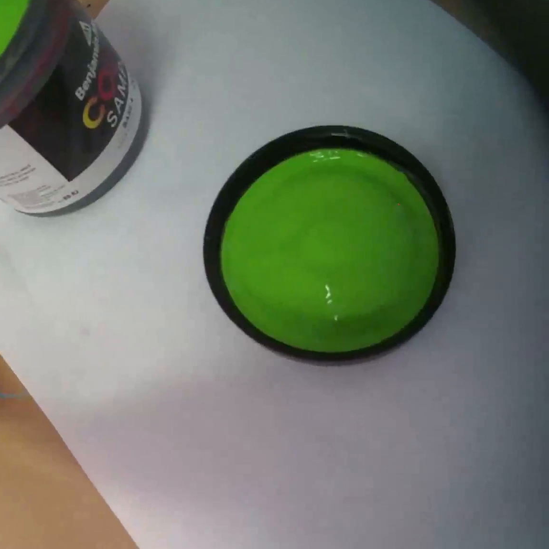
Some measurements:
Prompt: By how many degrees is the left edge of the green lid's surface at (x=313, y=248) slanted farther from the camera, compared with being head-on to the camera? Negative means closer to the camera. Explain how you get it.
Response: Normal (right, down, forward): [-0.10, -0.31, -0.95]
Result: 2

